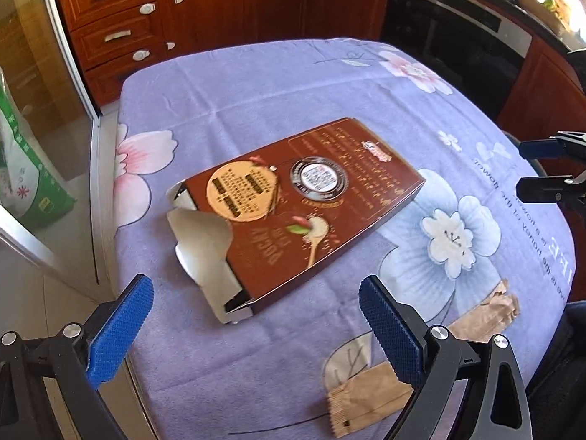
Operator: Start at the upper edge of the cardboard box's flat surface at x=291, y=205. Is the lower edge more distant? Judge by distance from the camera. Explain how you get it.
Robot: Normal (right, down, forward): (0.11, -0.53, -0.84)
Result: No
